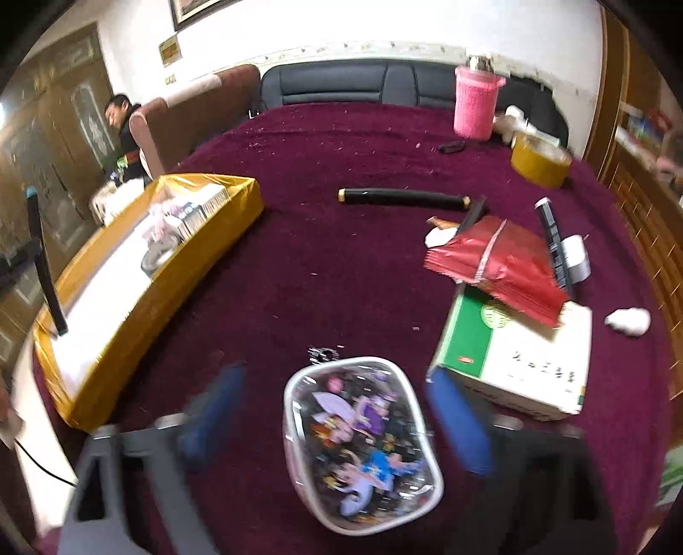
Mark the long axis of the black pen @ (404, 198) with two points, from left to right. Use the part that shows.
(337, 196) and (471, 204)
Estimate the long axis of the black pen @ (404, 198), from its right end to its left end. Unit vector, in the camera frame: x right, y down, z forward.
[-0.99, -0.04, 0.11]
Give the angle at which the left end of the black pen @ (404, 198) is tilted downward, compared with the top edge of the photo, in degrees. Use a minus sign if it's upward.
-4
